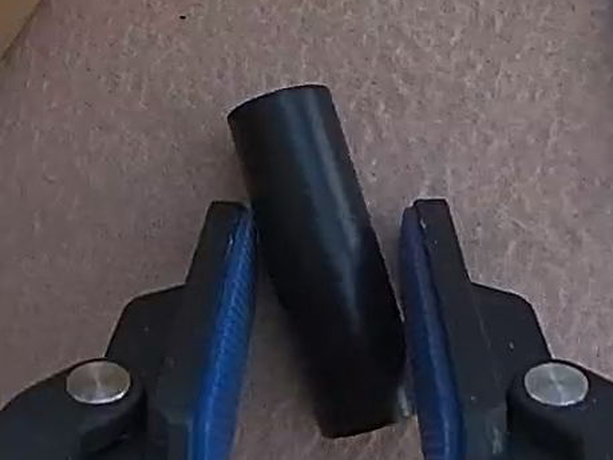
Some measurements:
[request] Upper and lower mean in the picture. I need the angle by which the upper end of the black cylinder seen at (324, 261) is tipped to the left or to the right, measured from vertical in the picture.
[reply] to the left by 16 degrees
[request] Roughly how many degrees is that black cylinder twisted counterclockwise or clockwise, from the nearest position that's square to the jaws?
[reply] counterclockwise by 18 degrees
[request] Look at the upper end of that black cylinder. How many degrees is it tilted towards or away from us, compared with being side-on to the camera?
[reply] towards us by 2 degrees
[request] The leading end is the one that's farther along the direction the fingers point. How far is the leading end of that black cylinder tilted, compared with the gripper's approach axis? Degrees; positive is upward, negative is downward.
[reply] 60
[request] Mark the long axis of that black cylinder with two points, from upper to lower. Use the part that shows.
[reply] (275, 91) and (374, 429)
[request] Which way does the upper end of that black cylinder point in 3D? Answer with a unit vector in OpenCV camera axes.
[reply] [-0.27, -0.96, 0.01]
